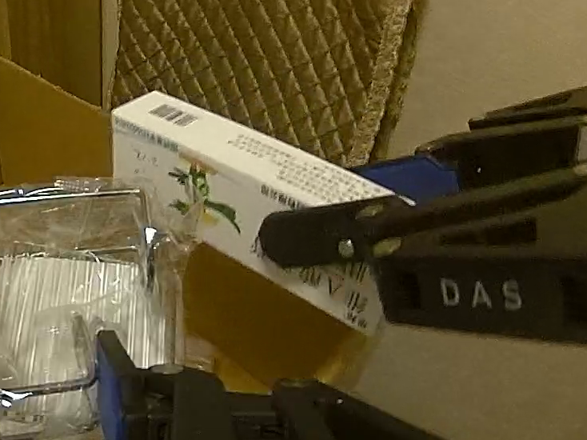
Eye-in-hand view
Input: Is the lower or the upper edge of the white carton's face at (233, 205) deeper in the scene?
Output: Lower.
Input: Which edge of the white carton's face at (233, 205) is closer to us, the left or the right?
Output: Right.
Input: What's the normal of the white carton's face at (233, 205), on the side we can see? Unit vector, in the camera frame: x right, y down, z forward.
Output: (-0.51, 0.42, -0.75)
